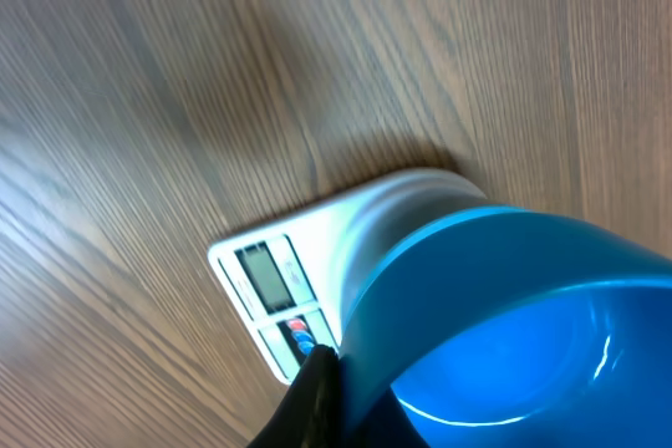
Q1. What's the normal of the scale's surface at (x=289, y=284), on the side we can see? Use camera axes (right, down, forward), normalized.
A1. (0.12, 0.44, -0.89)

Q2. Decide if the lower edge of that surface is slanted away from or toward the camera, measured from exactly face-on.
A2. Away from the camera

